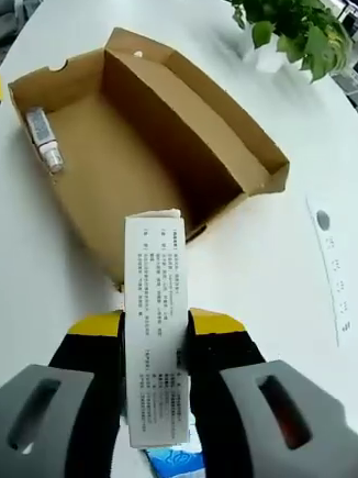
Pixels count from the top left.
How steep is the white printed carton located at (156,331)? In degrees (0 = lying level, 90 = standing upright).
1 deg
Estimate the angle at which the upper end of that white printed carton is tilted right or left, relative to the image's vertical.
2 deg left
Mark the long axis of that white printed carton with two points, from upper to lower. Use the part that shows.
(152,209) and (160,449)
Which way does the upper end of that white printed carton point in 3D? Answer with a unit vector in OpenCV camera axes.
[-0.06, -0.96, 0.27]
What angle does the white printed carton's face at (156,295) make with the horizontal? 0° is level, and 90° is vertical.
7 deg
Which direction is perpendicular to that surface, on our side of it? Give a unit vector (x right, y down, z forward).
[0.14, -0.29, -0.95]
